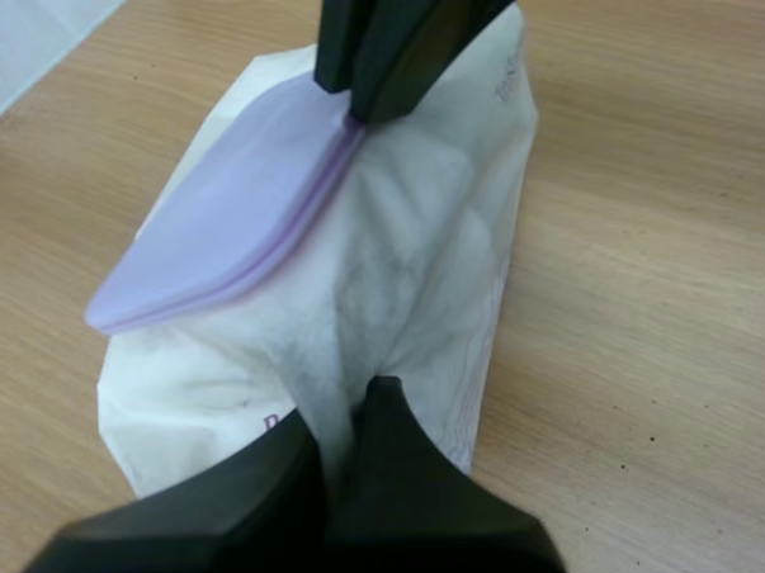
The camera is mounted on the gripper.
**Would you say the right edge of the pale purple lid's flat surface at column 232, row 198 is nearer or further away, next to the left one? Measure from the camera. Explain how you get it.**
Normal (right, down, forward): x=-0.44, y=-0.55, z=-0.71
Result: nearer

